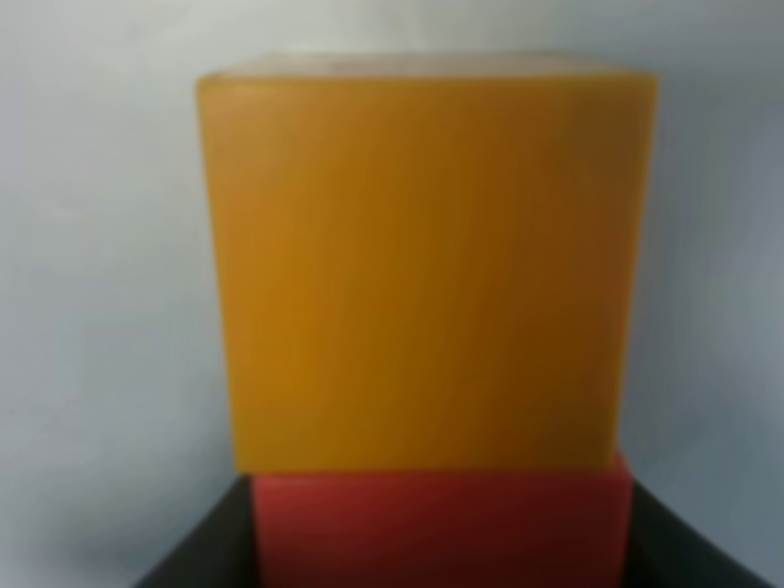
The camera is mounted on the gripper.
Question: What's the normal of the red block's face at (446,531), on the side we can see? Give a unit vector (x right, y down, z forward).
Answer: x=-0.01, y=0.43, z=-0.90

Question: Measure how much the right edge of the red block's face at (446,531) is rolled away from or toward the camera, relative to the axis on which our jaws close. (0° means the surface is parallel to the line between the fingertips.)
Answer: 2 degrees toward

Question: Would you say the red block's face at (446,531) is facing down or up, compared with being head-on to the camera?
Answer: down

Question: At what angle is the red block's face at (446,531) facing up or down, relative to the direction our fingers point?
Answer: 3 degrees down

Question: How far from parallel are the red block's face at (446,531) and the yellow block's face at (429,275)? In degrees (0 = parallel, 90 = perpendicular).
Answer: 2 degrees

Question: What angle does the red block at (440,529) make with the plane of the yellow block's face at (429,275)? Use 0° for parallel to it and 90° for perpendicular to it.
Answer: 0 degrees

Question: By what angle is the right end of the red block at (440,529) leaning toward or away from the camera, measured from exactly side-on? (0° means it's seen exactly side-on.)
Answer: 3 degrees away

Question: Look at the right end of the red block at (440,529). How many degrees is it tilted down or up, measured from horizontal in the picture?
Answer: 0 degrees

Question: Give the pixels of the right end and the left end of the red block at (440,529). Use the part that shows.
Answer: (636,531) and (251,528)

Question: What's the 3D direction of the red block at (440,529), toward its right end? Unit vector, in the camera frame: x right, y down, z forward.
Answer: x=1.00, y=0.00, z=-0.01

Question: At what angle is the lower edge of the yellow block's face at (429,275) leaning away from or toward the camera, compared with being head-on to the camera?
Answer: 22 degrees away

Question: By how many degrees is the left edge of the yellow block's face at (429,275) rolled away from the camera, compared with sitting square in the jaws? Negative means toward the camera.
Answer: 2

